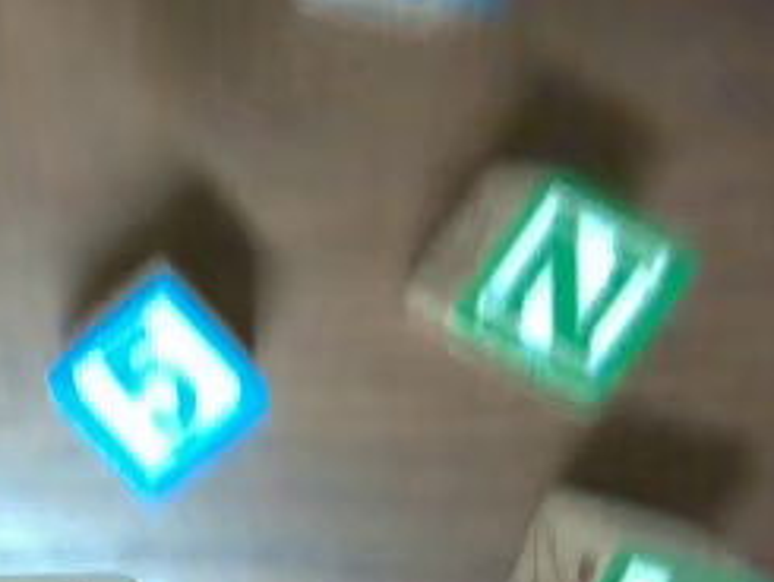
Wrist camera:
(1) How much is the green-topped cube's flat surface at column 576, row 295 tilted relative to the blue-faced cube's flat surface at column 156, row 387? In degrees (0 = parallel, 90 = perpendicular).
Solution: 1°
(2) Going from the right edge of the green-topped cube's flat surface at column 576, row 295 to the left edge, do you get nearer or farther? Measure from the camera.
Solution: nearer
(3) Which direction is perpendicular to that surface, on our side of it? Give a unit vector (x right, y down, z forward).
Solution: (0.22, 0.10, -0.97)
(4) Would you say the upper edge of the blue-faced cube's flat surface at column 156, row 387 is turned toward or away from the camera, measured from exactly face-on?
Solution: toward the camera
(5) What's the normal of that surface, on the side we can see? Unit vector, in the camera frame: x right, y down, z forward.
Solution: (0.22, 0.12, -0.97)
